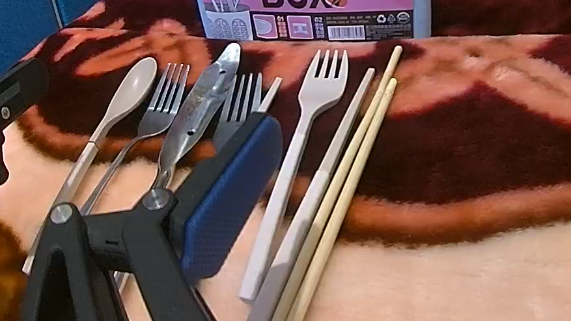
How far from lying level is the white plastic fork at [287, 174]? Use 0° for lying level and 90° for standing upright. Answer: 0 degrees.
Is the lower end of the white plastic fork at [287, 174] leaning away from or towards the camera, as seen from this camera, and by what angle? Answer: Towards by 43 degrees.
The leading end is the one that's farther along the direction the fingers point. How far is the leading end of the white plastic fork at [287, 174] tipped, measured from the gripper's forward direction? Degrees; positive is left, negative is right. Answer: 1
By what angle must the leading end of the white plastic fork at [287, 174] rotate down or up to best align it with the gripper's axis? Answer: Turn it down by 9 degrees.
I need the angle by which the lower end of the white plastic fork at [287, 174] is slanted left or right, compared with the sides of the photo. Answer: Left by 20 degrees.
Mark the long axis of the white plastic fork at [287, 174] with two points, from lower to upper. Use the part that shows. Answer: [245, 300] and [337, 47]
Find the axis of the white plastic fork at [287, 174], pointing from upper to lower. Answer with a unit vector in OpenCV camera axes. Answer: x=-0.30, y=0.72, z=-0.63
